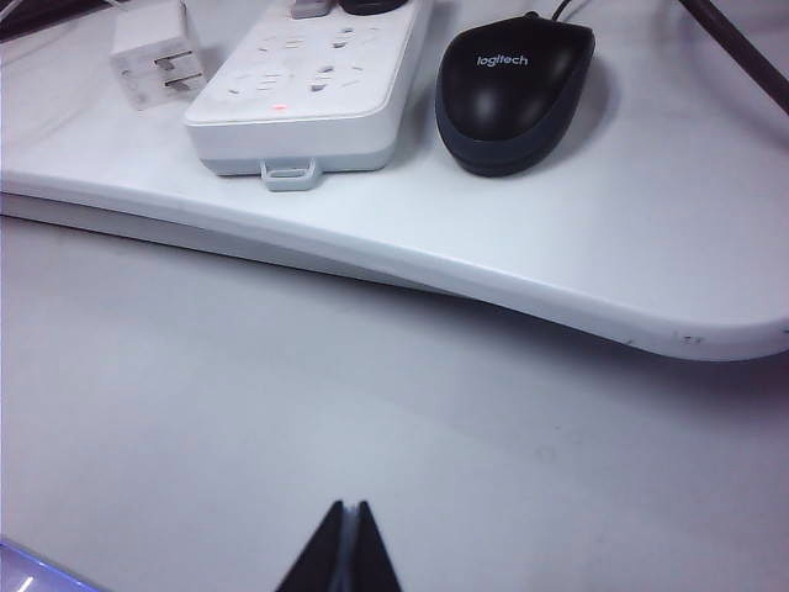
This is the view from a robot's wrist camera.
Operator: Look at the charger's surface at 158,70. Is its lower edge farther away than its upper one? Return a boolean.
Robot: True
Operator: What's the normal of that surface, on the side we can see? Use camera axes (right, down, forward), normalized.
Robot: [0.22, 0.65, -0.73]
